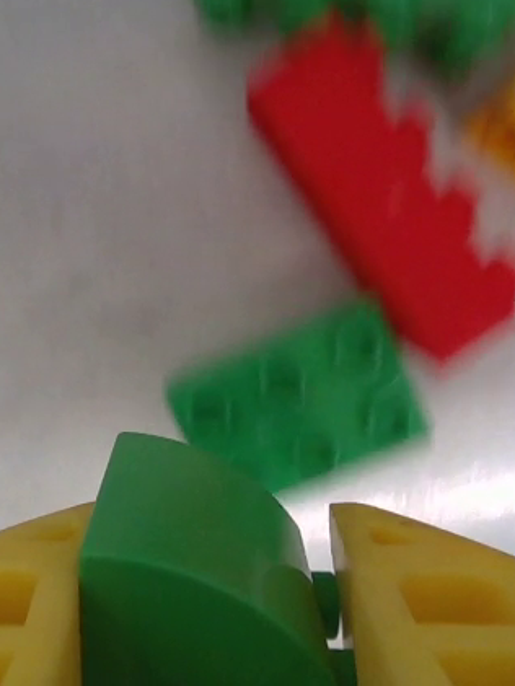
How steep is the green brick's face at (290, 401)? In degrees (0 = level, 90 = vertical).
1 degree
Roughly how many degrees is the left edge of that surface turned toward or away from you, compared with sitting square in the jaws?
away by 3 degrees
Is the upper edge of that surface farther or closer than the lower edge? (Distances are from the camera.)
closer
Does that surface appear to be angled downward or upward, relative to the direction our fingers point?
up
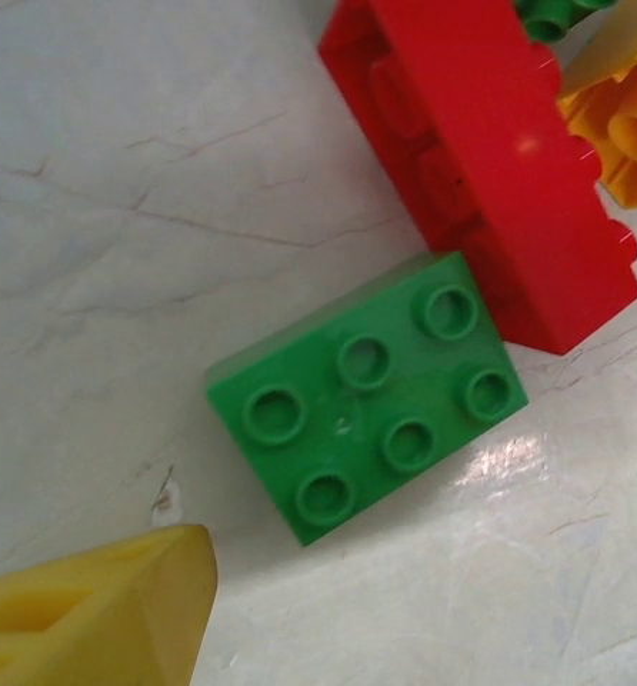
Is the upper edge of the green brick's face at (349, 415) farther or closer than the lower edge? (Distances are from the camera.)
closer
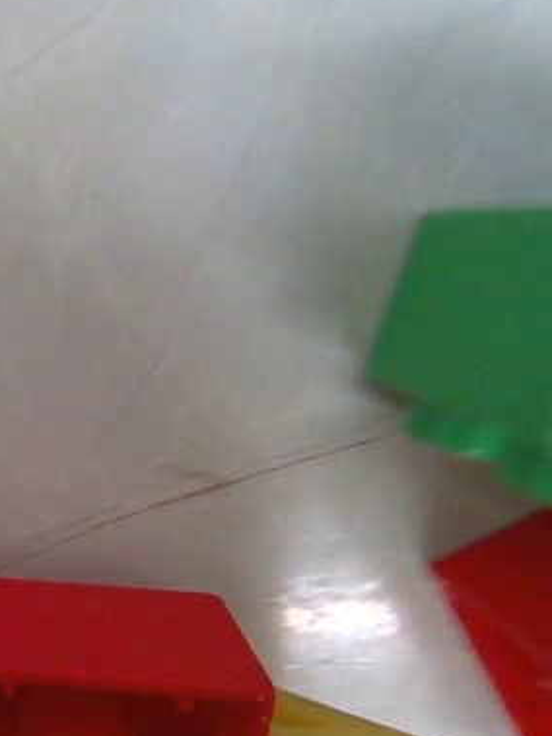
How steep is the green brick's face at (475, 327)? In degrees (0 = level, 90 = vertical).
90 degrees
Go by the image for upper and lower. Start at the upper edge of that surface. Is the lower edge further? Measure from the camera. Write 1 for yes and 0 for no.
0
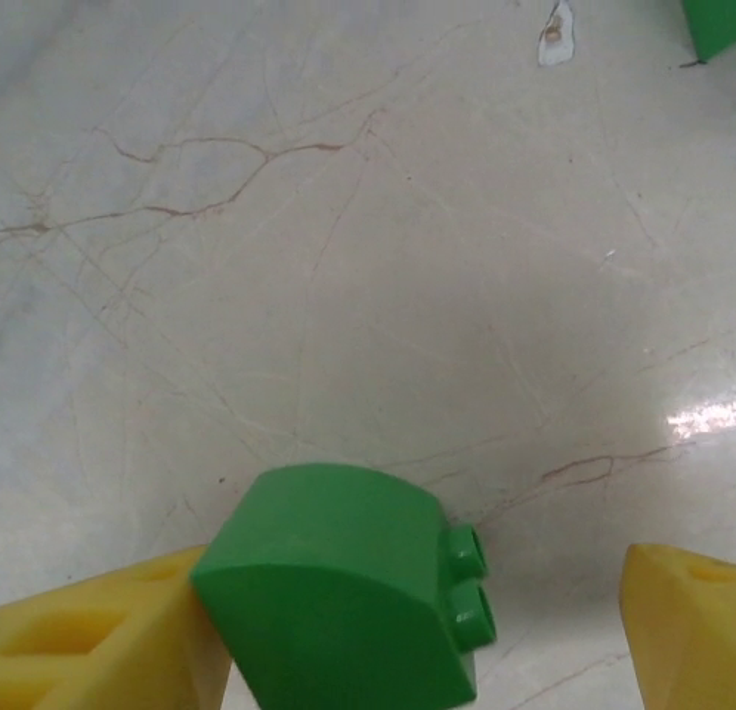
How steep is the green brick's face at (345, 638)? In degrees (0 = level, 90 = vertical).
4 degrees
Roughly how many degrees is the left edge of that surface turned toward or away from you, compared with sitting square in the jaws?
away by 2 degrees
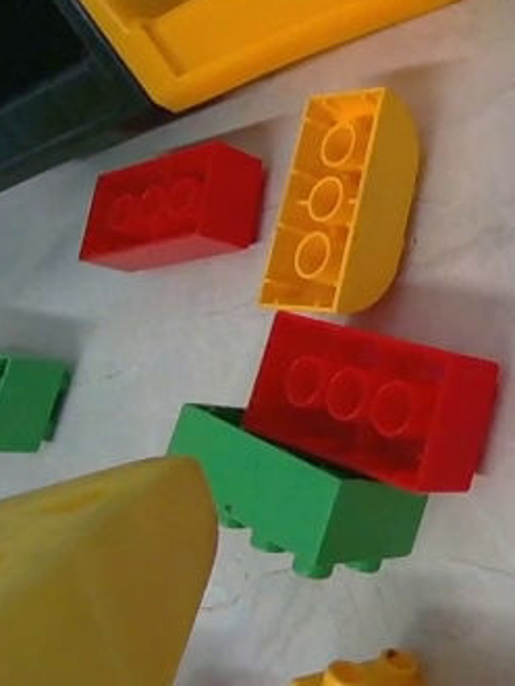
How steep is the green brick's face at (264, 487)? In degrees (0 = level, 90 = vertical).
2 degrees
